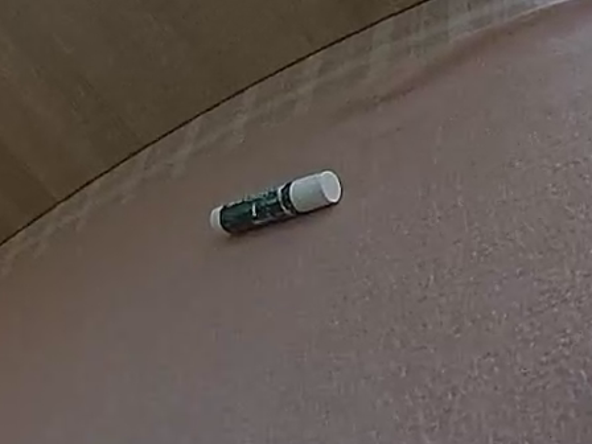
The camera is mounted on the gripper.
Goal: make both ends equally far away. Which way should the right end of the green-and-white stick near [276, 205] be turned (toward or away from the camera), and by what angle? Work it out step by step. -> Ends: right [341, 184]; left [213, 227]
Axis, left to right (right, down, forward): [0.79, -0.23, -0.57]
Result: turn it 36 deg away from the camera
